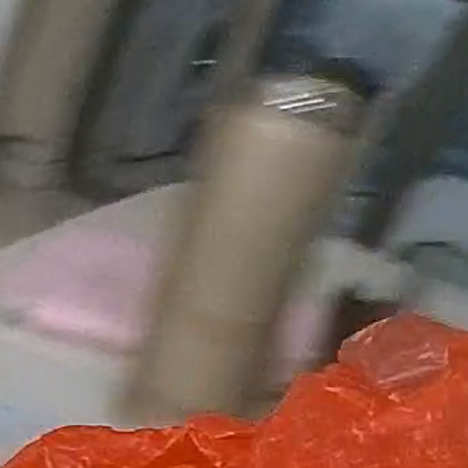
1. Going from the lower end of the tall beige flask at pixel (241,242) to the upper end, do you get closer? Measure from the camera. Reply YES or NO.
YES
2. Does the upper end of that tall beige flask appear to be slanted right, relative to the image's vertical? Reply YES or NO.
YES
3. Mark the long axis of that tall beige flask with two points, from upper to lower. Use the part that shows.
(306,70) and (186,418)
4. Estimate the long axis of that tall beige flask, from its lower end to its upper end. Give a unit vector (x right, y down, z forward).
(0.29, -0.93, -0.22)
